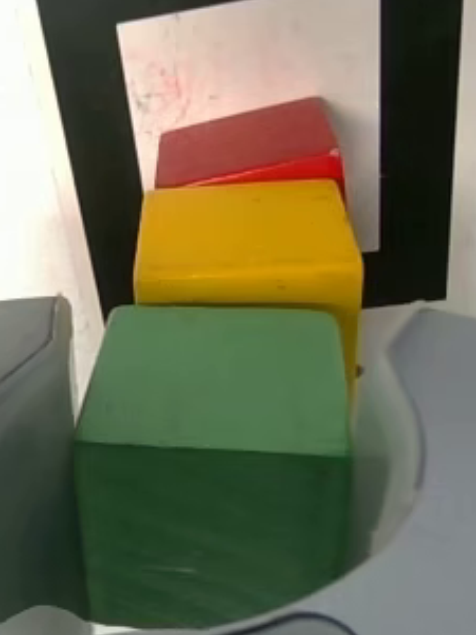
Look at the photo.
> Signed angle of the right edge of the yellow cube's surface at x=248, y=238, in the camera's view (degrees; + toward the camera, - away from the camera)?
5
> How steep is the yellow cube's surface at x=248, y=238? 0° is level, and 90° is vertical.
88°
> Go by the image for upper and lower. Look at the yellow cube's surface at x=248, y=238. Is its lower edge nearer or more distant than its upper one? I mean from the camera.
Nearer
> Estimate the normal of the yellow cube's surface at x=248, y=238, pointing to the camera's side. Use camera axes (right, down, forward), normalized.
[-0.03, -0.84, -0.55]
